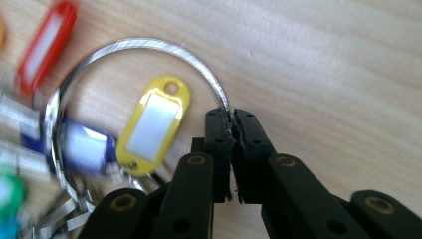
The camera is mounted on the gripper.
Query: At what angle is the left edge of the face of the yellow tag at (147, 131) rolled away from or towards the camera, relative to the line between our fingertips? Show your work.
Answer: Normal (right, down, forward): x=0.04, y=0.12, z=-0.99
Line between the fingertips: x=1.00, y=0.01, z=0.01
Result: Towards by 2°
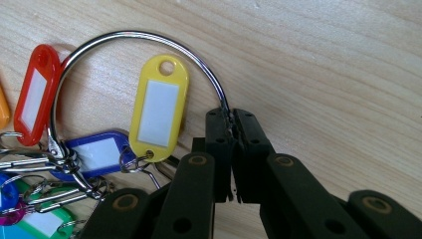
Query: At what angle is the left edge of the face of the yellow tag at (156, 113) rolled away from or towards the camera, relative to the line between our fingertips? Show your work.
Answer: Normal (right, down, forward): x=0.00, y=0.25, z=-0.97
Line between the fingertips: x=1.00, y=0.01, z=0.01
Result: 0°
